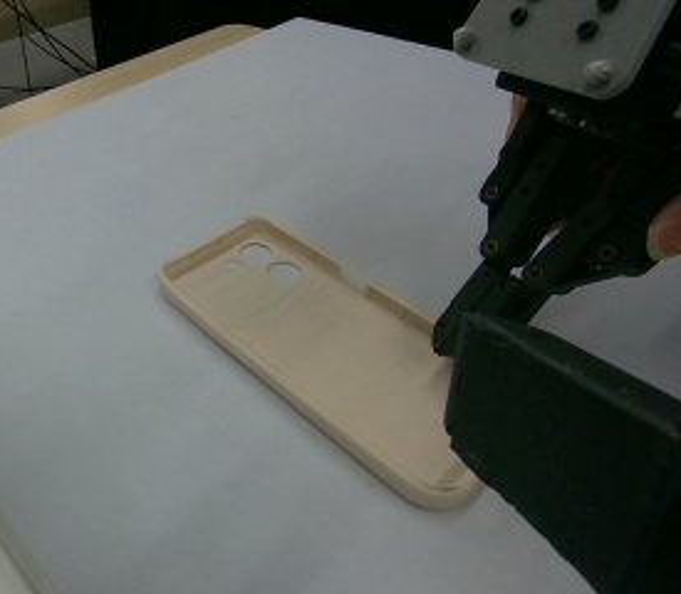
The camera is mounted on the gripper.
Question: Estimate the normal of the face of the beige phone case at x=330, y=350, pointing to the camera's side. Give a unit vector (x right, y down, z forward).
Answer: (0.19, -0.73, -0.66)

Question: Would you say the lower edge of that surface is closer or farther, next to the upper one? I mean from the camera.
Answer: Closer

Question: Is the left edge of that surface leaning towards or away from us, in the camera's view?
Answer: Towards us

